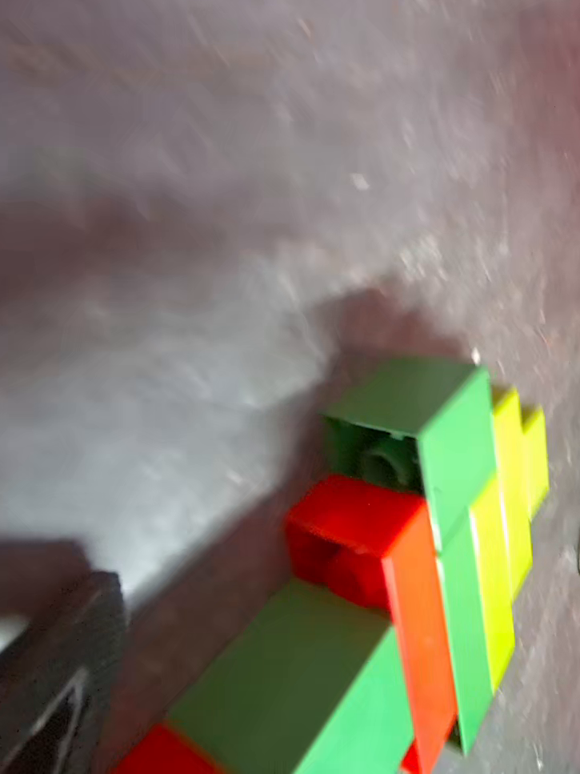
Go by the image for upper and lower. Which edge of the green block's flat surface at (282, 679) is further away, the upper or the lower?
The upper edge.
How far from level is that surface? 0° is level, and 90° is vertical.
88 degrees.
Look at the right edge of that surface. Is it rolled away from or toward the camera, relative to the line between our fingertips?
Toward the camera.
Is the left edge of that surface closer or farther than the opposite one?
Farther.
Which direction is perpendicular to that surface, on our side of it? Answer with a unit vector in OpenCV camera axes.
x=-0.24, y=-0.89, z=-0.38
